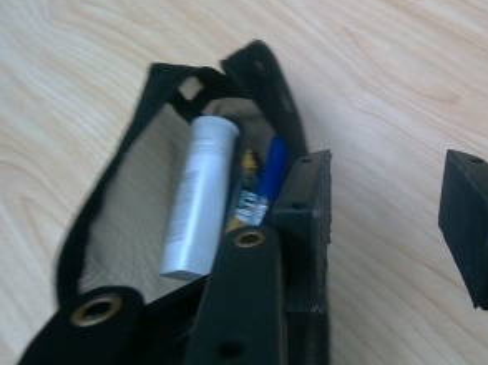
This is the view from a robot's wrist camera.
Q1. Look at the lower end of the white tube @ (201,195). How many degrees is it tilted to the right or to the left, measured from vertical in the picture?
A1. 12° to the left.

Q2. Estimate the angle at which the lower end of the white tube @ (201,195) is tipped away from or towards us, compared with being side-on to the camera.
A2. 18° towards us.

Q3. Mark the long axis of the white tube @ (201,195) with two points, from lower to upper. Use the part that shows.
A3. (183,279) and (219,117)

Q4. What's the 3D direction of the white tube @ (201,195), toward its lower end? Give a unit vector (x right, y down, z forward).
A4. (-0.15, 0.93, -0.34)

